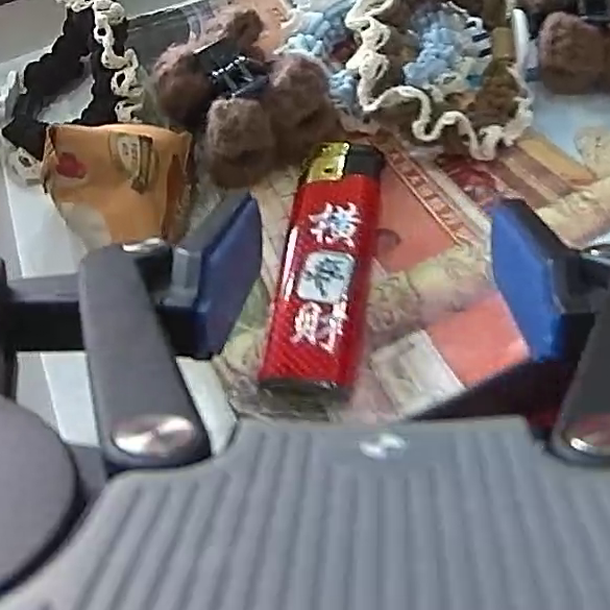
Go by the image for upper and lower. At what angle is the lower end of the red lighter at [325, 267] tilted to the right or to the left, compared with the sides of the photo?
11° left

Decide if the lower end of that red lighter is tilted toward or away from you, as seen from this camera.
toward

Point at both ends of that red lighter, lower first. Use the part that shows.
[302, 392] and [349, 141]

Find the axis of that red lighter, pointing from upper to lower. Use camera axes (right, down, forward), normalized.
x=-0.17, y=0.86, z=-0.49

